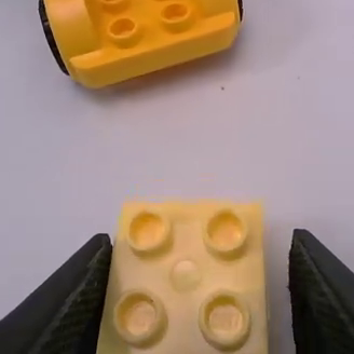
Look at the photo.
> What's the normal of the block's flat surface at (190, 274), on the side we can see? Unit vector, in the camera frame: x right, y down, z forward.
(-0.14, -0.43, -0.89)
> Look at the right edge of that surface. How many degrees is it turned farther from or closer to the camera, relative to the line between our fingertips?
closer to the camera by 5°
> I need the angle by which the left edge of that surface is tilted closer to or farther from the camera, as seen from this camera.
farther from the camera by 7°
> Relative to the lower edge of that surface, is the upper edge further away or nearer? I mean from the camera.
further away
